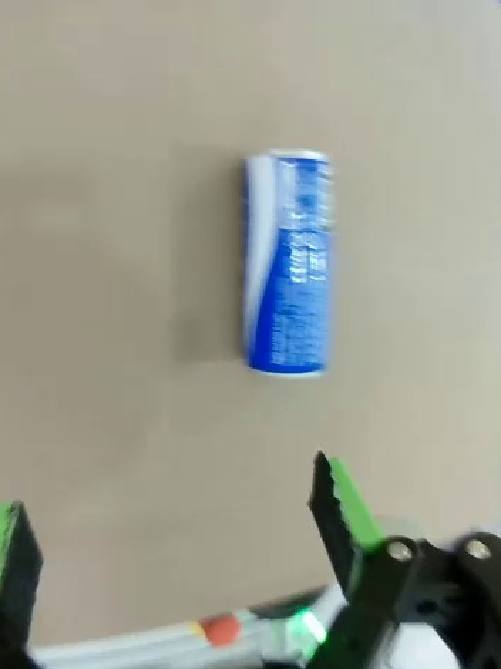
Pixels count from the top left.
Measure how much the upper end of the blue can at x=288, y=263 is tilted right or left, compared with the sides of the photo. 2 deg right.
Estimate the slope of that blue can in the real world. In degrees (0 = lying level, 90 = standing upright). 2 deg.
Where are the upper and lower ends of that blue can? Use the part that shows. x=291, y=151 and x=281, y=375
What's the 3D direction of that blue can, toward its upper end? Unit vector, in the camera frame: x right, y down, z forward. x=0.05, y=-0.97, z=-0.24
